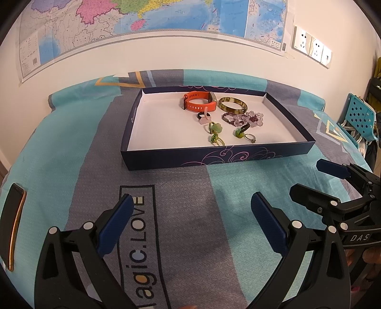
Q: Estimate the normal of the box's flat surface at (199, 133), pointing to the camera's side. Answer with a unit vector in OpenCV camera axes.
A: x=0.07, y=-0.67, z=-0.74
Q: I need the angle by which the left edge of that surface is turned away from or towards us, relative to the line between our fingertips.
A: 3° towards
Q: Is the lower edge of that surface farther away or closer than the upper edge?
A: closer
